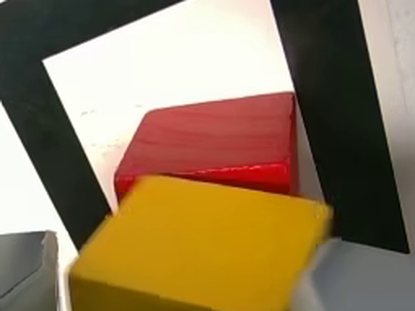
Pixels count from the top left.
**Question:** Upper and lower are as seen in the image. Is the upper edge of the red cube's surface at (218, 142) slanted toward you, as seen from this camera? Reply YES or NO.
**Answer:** NO

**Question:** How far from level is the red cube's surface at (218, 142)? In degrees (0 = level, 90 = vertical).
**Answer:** 89°

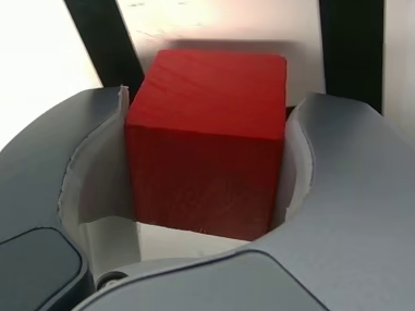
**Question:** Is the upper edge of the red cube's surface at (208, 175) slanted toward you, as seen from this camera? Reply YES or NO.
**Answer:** YES

